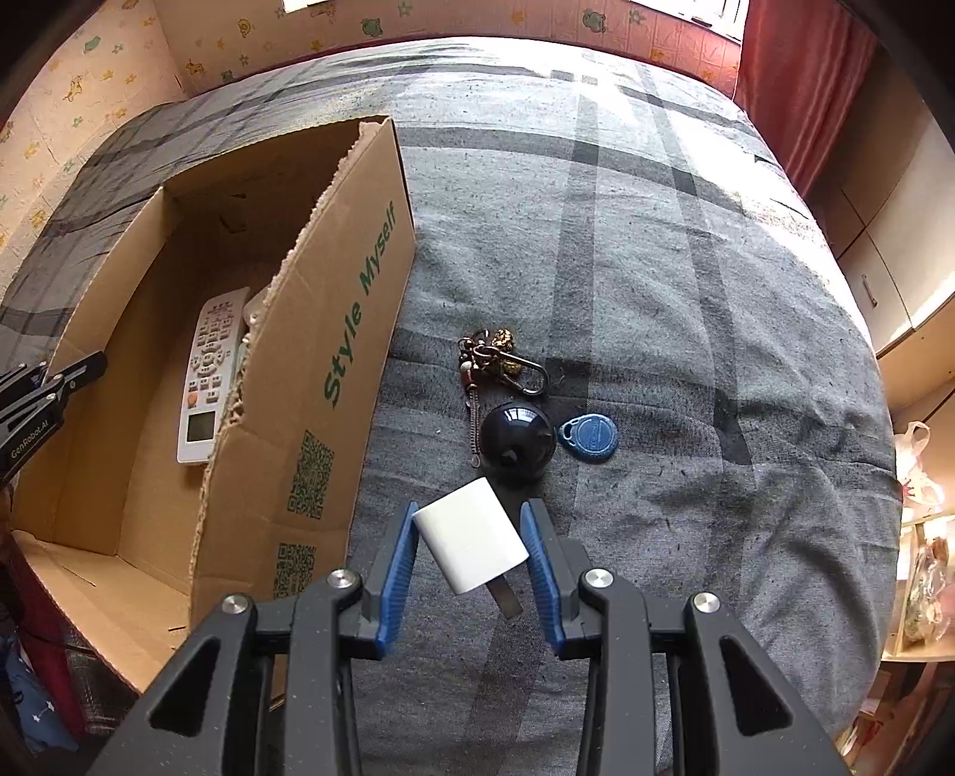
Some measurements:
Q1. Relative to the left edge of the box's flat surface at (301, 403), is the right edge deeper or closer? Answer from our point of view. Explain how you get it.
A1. Normal (right, down, forward): (0.99, 0.08, -0.09)
Result: Deeper

